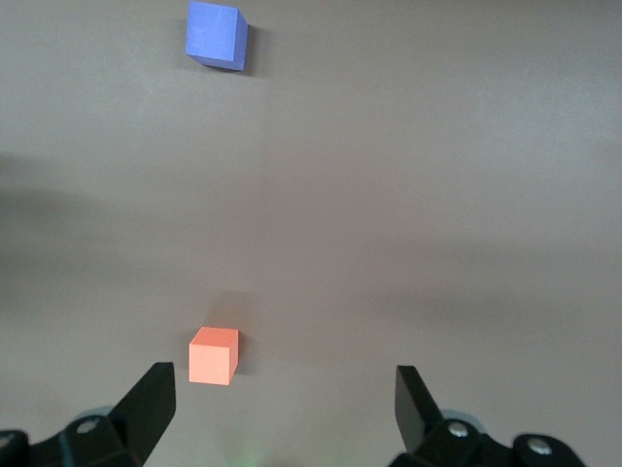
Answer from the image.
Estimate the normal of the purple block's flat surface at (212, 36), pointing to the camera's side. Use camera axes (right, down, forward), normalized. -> [-0.01, 0.23, -0.97]
